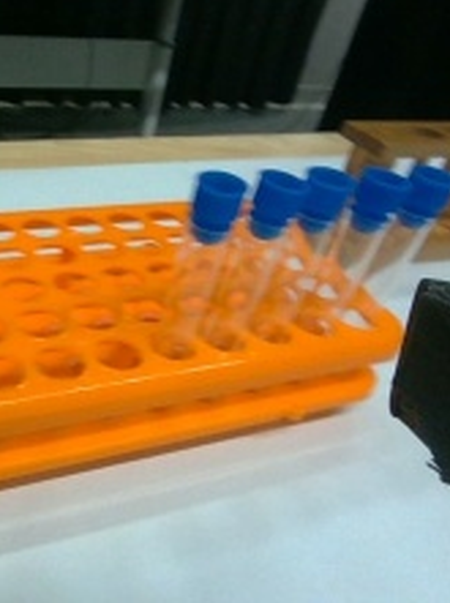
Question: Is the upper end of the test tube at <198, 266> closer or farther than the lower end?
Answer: closer

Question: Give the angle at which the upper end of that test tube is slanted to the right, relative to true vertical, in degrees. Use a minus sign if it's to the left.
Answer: -1

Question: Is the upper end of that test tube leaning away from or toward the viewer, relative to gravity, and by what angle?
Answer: 5 deg toward

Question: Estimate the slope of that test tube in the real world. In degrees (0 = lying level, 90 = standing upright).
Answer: 85 deg

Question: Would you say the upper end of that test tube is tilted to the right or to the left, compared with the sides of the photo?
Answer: right

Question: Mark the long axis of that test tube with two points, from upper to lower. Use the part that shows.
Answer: <225, 172> and <171, 358>

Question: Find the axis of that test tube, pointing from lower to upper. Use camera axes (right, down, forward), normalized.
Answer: x=0.25, y=-0.75, z=-0.62

